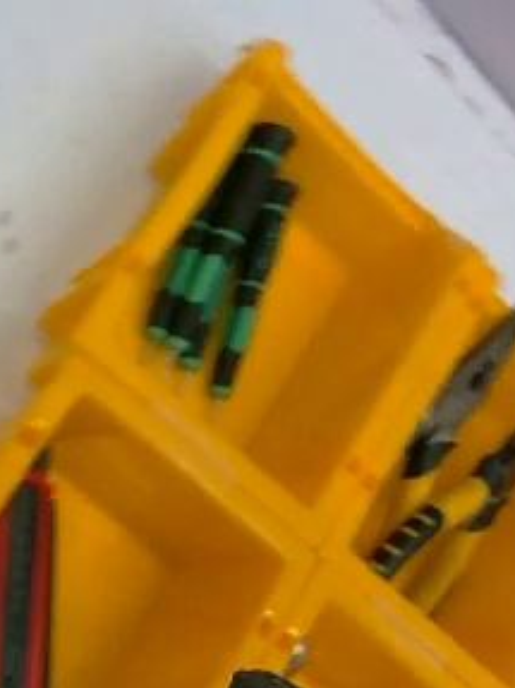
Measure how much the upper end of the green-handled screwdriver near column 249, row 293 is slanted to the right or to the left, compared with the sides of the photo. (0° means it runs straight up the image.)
Right by 16 degrees

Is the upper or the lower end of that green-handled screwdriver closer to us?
Lower

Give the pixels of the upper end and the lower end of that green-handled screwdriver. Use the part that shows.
column 282, row 180 and column 217, row 399

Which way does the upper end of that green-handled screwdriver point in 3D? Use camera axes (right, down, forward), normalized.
(0.25, -0.94, 0.25)

